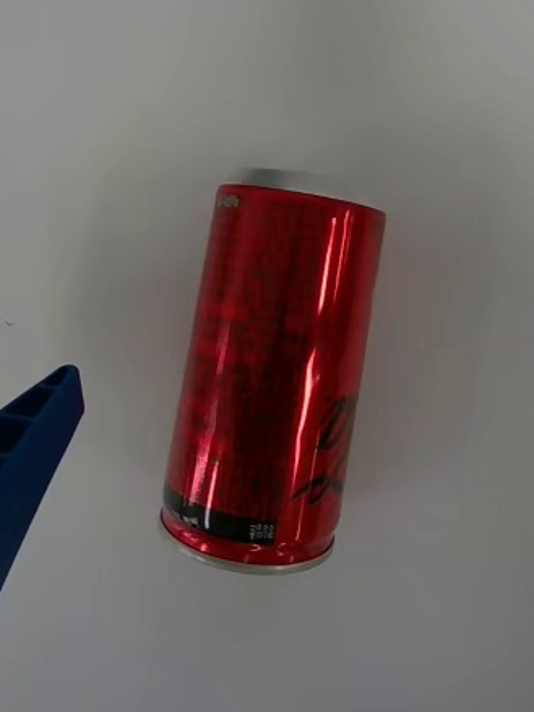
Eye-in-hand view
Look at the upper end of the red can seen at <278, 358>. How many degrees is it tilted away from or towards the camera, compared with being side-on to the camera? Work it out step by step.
Ends: upper <302, 173>; lower <250, 568>
Axis, lower to upper (right, down, forward): x=0.13, y=-0.98, z=-0.14
Result: 9° towards
